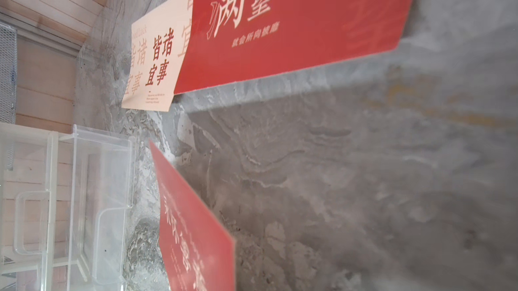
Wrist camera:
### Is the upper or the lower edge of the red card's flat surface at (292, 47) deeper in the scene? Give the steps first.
Normal (right, down, forward): x=-0.62, y=-0.22, z=-0.75
Result: Upper.

